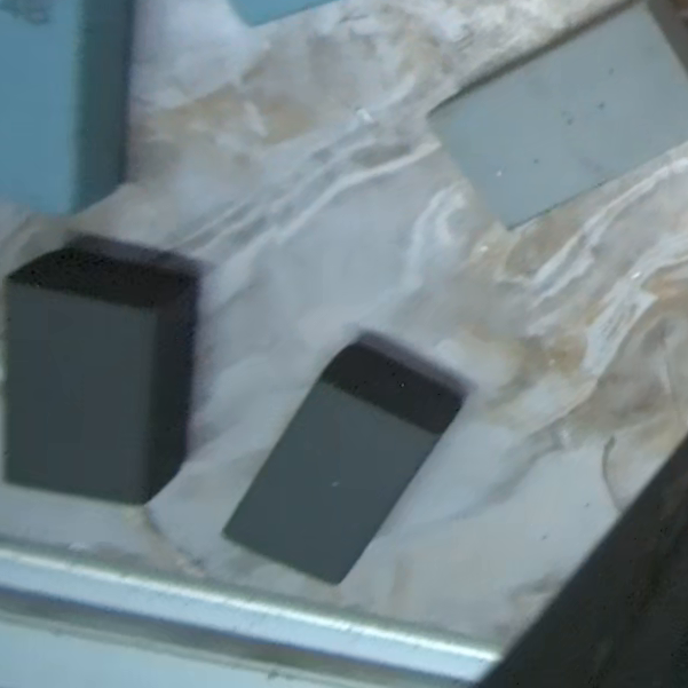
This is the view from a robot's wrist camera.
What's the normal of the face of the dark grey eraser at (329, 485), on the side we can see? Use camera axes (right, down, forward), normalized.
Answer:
(-0.48, 0.58, -0.66)
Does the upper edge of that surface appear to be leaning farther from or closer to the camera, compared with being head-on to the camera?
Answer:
Closer to the camera.
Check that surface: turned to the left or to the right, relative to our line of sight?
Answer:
To the left.
